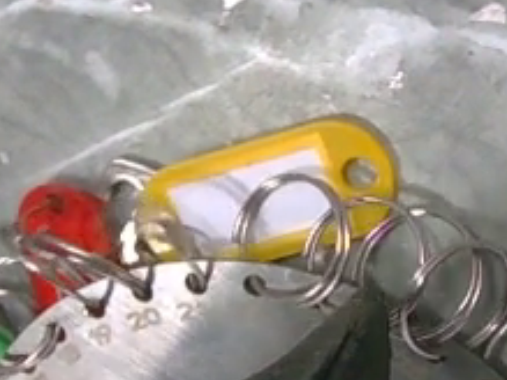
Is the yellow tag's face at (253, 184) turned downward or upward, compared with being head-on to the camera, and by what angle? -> downward by 18°
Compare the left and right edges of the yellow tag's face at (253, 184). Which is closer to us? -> the right edge
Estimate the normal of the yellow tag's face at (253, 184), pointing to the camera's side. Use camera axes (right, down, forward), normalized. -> [-0.46, 0.28, -0.84]
